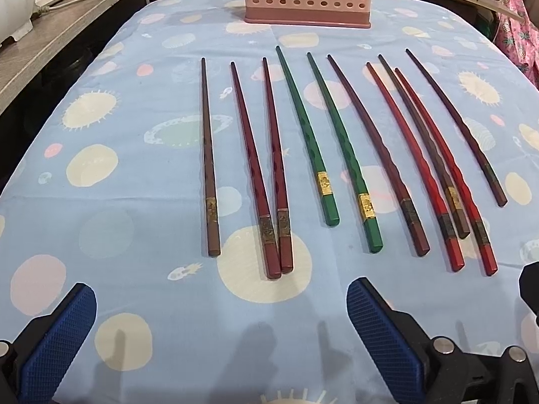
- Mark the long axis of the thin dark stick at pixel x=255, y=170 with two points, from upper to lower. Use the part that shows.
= x=231, y=61 and x=275, y=279
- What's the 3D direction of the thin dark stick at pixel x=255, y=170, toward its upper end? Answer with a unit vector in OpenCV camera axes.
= [-0.17, -0.79, 0.58]
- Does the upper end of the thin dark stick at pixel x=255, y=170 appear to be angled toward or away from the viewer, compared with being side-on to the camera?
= Away
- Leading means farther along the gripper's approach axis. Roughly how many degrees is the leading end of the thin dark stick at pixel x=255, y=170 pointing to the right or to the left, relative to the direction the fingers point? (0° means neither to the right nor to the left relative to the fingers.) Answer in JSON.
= {"direction": "left", "degrees": 5}
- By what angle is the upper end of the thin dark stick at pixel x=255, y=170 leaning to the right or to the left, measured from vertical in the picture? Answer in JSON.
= {"direction": "left", "degrees": 11}
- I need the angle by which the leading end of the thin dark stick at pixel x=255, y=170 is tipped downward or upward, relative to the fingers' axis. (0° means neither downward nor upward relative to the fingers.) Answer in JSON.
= {"direction": "up", "degrees": 35}
